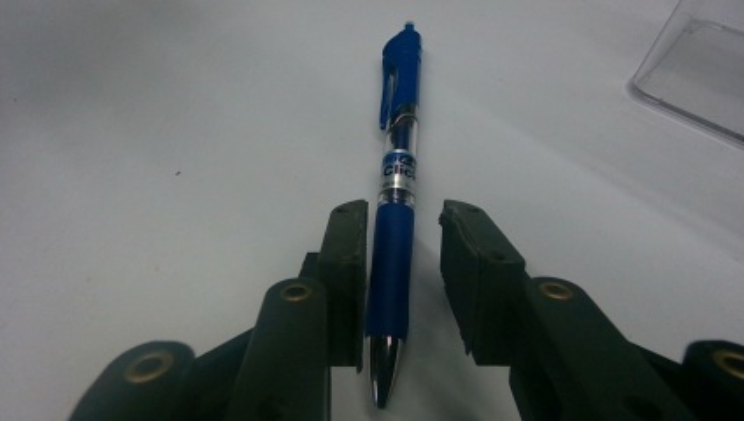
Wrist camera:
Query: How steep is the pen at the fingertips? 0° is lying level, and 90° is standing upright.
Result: 1°.
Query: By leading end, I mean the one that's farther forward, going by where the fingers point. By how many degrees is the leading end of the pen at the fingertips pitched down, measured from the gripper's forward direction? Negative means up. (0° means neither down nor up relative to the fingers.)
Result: -43
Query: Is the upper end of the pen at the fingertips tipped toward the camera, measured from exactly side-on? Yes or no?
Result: No.
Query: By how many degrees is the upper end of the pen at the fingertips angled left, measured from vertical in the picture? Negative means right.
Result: -3
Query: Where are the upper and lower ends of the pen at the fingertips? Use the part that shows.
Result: (404,23) and (384,408)
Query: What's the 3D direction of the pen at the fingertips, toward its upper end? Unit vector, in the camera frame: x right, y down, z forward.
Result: (0.07, -0.87, 0.49)
